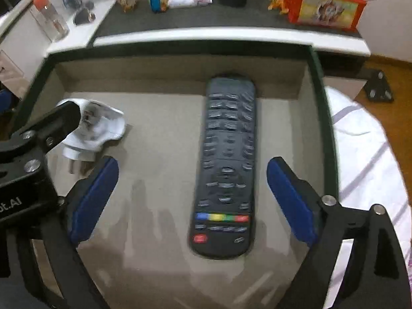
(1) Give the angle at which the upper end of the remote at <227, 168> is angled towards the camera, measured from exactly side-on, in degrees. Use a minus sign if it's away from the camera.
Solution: -13
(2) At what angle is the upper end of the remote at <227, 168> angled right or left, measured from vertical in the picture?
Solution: Right by 3 degrees.
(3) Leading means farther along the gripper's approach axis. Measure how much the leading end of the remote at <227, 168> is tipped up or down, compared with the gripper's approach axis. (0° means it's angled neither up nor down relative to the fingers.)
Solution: Up by 48 degrees.
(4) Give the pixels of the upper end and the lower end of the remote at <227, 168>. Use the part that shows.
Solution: <229, 76> and <218, 259>
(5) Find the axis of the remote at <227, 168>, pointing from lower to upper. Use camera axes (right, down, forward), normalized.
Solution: x=0.08, y=-0.97, z=0.24
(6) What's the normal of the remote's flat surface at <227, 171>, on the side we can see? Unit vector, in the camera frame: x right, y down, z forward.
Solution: x=-0.12, y=-0.25, z=-0.96
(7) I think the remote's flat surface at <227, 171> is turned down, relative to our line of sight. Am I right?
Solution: No.
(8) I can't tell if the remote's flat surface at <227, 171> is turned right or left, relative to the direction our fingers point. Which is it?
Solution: Left.
